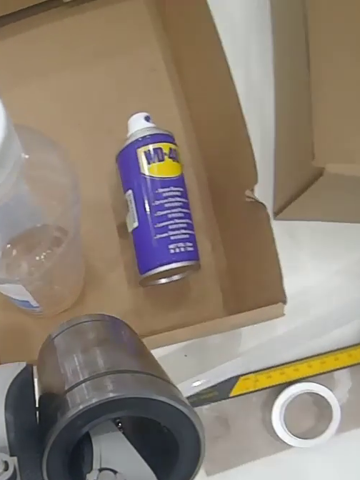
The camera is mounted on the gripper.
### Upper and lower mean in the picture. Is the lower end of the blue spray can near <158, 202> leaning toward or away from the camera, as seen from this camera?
Toward

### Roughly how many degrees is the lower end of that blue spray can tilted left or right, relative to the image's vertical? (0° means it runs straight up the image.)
11° right

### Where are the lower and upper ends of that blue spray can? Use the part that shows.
<172, 280> and <140, 111>

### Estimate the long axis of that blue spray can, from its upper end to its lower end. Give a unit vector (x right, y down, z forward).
(0.22, 0.94, -0.28)

